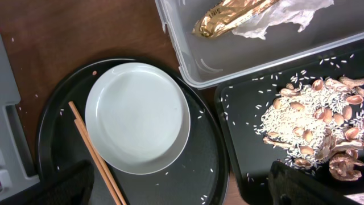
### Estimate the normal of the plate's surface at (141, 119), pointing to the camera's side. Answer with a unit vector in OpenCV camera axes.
(-0.19, 0.09, -0.98)

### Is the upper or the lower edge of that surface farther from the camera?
The lower edge.

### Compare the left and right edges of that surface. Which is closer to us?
The right edge.

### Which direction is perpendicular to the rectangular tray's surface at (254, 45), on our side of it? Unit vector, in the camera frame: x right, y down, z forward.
(-0.18, 0.08, -0.98)

